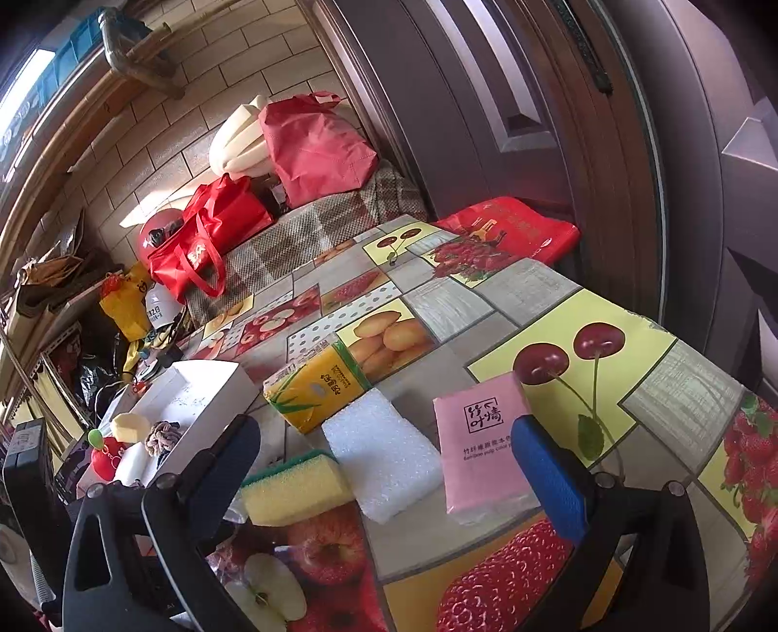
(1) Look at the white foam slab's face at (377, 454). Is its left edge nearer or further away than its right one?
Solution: further away
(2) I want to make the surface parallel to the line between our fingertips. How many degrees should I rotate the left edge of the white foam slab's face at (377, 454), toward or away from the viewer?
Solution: turn it toward the viewer by 27 degrees
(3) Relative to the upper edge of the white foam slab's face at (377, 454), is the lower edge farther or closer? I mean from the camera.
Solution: closer
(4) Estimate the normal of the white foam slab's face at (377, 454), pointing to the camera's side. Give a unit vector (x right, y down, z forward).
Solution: (-0.45, -0.77, -0.45)
